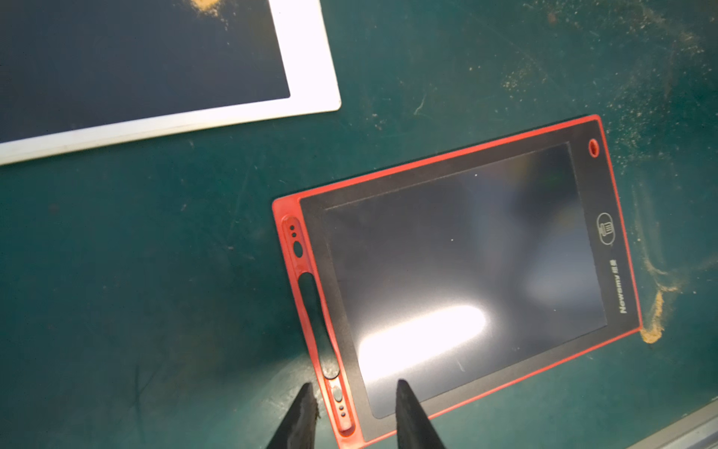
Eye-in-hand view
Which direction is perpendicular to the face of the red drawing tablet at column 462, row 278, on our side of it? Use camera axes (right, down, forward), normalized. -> x=0.16, y=-0.05, z=-0.99
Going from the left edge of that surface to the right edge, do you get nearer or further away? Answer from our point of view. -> further away
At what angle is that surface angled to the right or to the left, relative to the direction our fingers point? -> 9 degrees right
